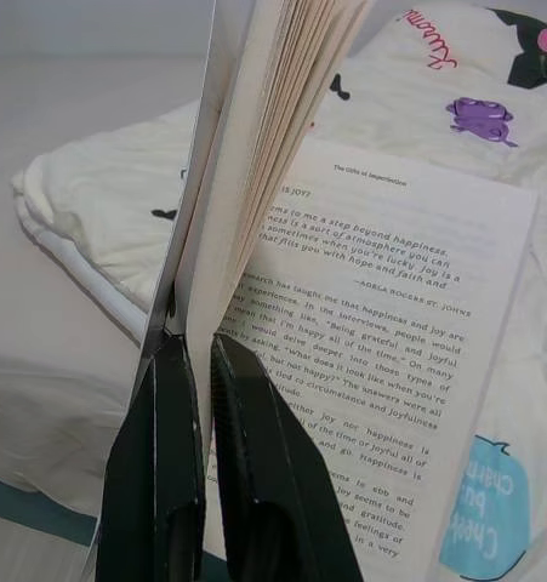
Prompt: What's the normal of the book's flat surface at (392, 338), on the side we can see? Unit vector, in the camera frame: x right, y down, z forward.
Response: (0.18, -0.30, -0.93)

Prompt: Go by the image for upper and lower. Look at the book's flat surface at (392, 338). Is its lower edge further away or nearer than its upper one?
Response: nearer

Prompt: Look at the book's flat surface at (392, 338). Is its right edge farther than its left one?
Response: yes

